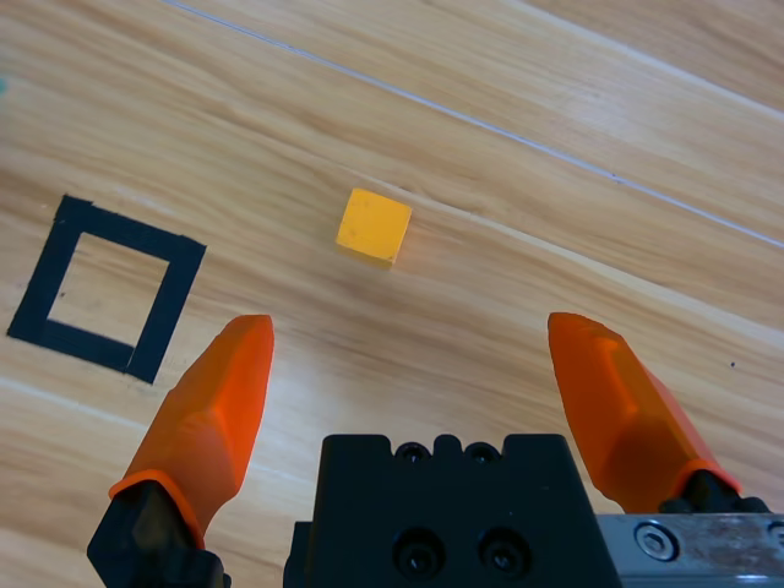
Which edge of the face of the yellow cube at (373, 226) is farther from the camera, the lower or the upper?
upper
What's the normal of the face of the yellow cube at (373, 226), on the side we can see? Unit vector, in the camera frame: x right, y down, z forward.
[0.08, -0.08, -0.99]
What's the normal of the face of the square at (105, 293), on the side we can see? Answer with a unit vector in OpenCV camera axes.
[0.09, -0.06, -0.99]
